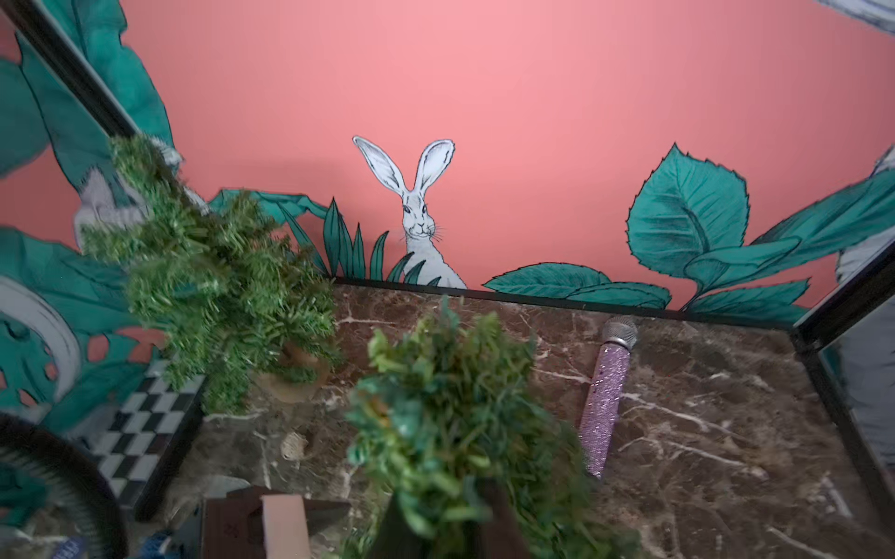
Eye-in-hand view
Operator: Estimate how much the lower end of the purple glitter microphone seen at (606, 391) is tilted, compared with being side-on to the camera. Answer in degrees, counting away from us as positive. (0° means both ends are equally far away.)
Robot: -28
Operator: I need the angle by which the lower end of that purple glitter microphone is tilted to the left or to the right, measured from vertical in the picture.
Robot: 13 degrees to the left.
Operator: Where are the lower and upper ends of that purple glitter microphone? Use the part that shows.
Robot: (587, 472) and (624, 315)
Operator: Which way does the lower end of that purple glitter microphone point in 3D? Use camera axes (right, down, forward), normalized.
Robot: (-0.47, 0.71, -0.52)
